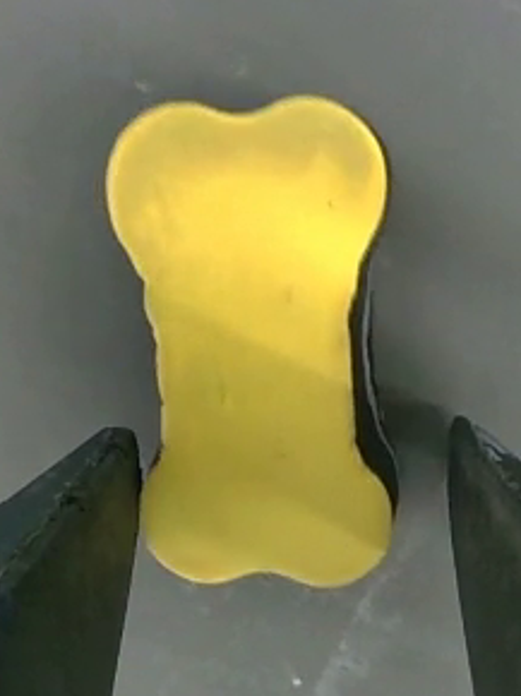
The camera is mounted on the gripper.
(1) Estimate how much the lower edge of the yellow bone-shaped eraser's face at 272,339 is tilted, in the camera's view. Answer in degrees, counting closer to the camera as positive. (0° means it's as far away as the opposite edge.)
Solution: -14
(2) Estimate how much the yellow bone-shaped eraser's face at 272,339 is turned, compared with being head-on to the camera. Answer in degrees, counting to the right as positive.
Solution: -7
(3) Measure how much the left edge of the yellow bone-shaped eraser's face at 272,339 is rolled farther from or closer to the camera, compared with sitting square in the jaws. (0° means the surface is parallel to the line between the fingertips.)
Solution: Farther from the camera by 5 degrees.
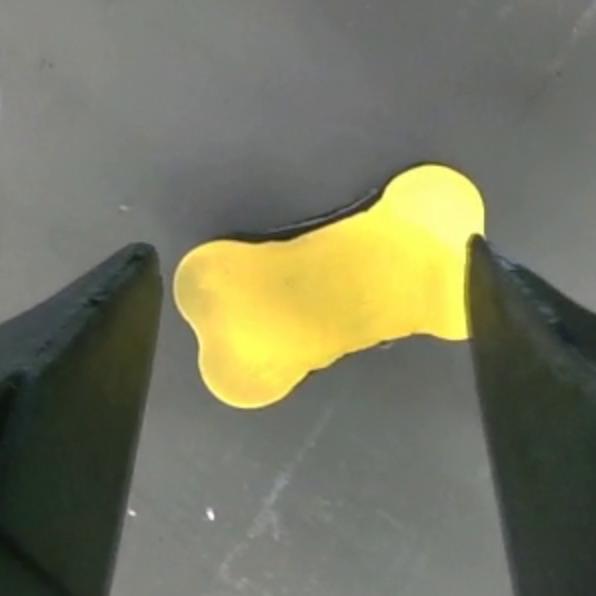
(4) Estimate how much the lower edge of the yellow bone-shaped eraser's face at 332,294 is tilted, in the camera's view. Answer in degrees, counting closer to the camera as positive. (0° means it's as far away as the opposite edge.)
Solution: -11
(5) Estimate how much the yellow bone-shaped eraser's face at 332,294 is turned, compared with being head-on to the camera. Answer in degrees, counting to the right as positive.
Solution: -8
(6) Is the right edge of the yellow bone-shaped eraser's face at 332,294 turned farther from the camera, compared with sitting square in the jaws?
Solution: No.
